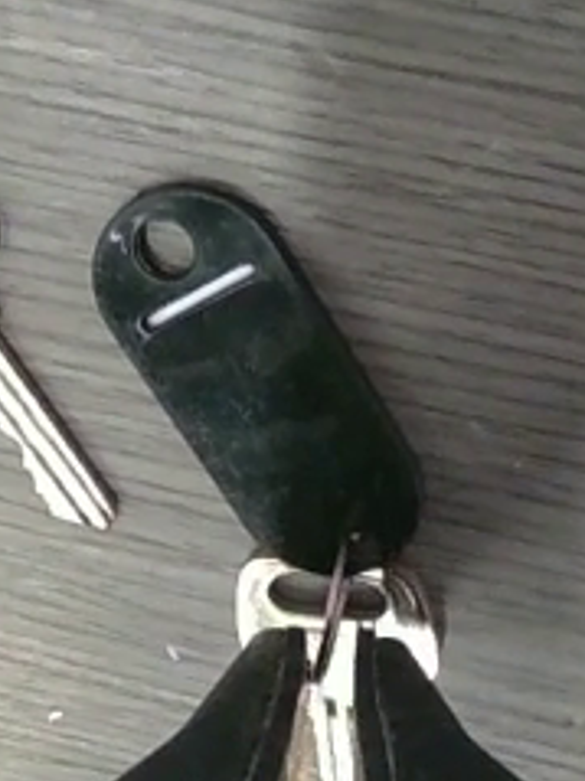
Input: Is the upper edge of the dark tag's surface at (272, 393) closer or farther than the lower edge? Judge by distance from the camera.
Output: closer
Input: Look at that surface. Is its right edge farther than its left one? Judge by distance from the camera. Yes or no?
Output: no
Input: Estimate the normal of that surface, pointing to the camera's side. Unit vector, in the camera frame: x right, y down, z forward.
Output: [-0.19, 0.42, -0.89]
